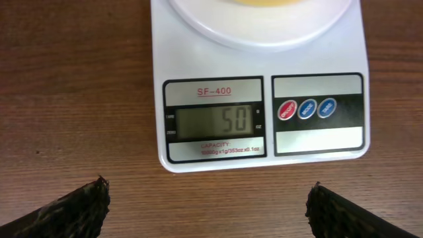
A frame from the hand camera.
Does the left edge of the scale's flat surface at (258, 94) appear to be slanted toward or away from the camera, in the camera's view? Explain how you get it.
Normal (right, down, forward): [0.07, 0.01, -1.00]
Result: Toward the camera.
